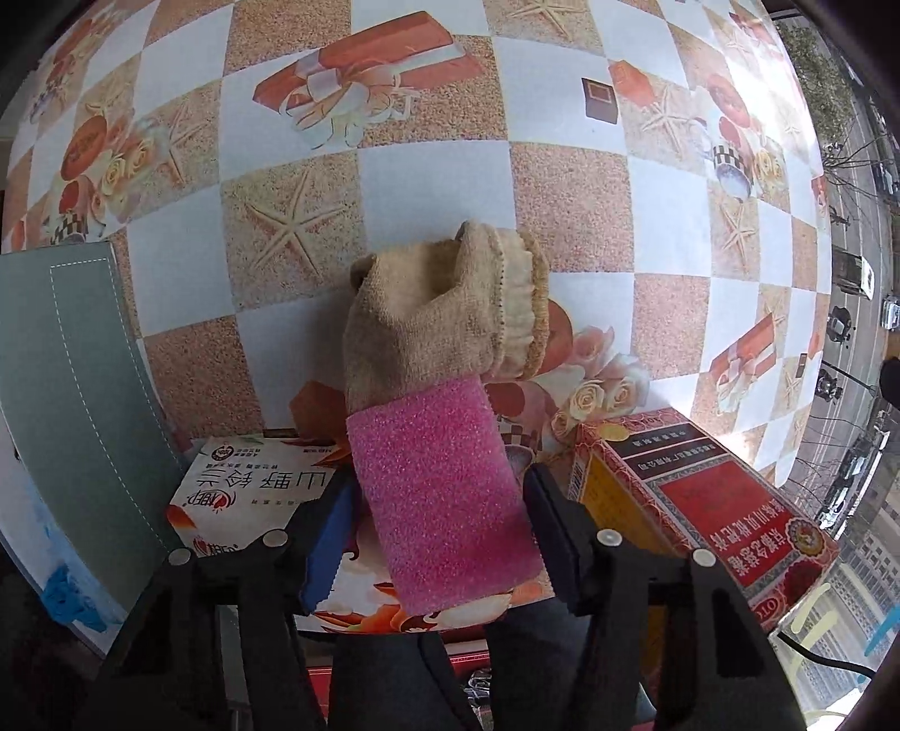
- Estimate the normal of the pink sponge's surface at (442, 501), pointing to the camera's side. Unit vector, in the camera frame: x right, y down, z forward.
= [0.04, -0.41, -0.91]
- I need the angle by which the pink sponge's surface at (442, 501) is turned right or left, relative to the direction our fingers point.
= 0°
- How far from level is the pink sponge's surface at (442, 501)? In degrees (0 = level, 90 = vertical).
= 44°
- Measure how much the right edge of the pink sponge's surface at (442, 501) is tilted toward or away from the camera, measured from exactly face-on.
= Away by 1°
